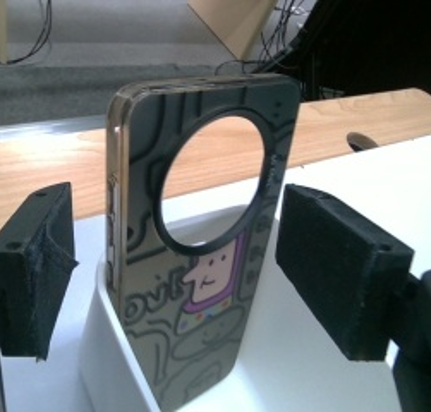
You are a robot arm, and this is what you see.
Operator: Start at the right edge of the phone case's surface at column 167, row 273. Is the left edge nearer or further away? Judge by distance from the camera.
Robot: nearer
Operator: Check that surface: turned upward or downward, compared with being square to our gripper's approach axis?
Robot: downward
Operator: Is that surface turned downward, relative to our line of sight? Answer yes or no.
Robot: yes
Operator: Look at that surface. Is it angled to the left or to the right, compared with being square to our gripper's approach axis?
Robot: to the right
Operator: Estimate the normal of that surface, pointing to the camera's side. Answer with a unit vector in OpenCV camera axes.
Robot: (0.67, 0.42, -0.61)
